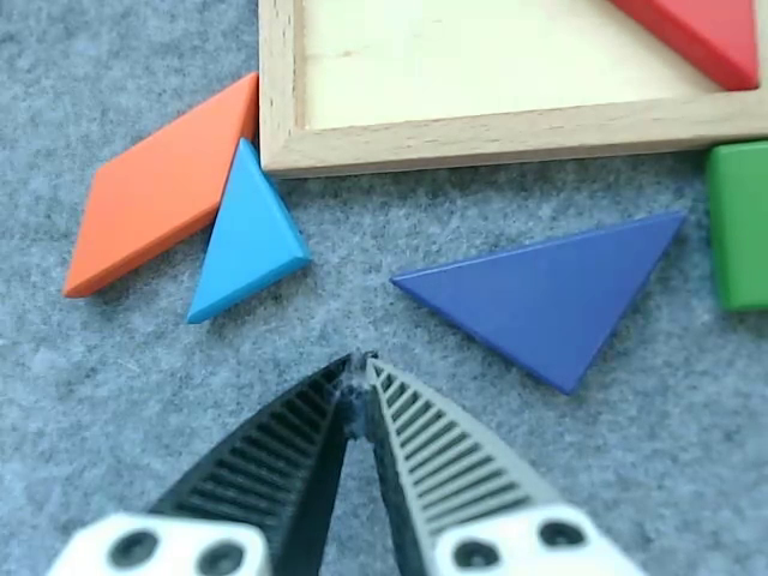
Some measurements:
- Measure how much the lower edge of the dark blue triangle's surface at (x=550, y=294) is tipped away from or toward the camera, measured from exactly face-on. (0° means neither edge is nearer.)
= toward by 3°
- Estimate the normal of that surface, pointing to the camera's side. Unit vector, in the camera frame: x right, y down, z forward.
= x=-0.17, y=-0.07, z=-0.98
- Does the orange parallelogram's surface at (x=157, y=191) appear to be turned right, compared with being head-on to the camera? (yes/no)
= no
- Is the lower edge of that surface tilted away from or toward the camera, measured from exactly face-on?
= toward
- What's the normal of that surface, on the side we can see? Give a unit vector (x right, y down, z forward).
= x=-0.18, y=-0.07, z=-0.98
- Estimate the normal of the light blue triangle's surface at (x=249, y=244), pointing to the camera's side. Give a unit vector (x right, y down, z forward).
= x=-0.17, y=-0.06, z=-0.98
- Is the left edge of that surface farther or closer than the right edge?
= farther
